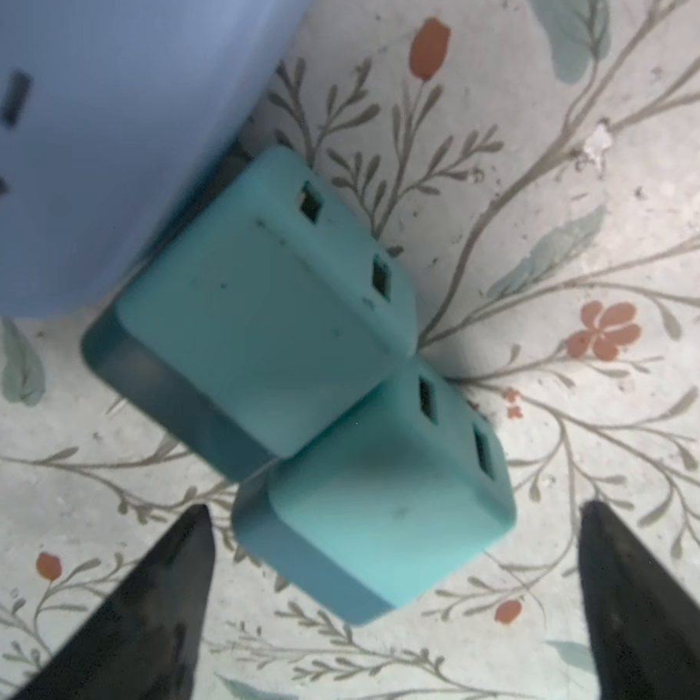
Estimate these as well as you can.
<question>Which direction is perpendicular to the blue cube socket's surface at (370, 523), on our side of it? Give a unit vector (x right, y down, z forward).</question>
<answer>[-0.06, 0.56, -0.83]</answer>
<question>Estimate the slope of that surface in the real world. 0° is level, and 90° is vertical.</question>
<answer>3 degrees</answer>
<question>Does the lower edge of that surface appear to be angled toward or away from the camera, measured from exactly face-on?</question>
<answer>away</answer>
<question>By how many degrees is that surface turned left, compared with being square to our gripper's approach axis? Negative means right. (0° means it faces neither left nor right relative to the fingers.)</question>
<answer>0</answer>
